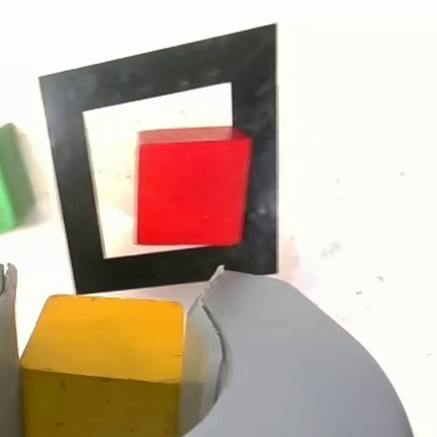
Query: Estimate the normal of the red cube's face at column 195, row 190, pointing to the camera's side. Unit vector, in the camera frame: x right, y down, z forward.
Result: [0.11, 0.33, -0.94]
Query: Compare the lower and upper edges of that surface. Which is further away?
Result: Lower.
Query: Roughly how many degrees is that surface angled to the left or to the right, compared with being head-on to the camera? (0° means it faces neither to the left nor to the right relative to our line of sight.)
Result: 5° right.
